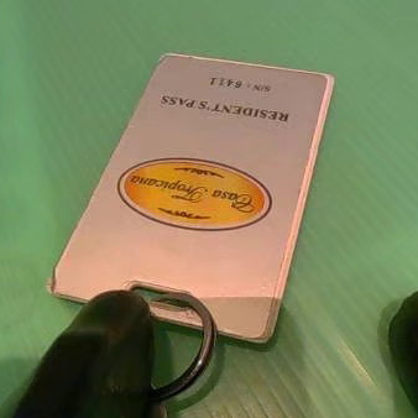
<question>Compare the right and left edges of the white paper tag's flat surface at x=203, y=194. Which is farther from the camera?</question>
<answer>left</answer>
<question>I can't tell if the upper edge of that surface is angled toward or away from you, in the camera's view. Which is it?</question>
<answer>away</answer>
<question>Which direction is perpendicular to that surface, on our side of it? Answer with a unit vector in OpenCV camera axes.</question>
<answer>(-0.13, -0.58, -0.80)</answer>
